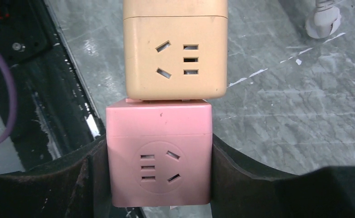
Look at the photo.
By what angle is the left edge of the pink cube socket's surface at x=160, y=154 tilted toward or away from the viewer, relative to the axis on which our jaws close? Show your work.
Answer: Normal (right, down, forward): x=0.05, y=0.13, z=-0.99
Line between the fingertips: x=1.00, y=0.00, z=0.03
Result: 1 deg toward the viewer
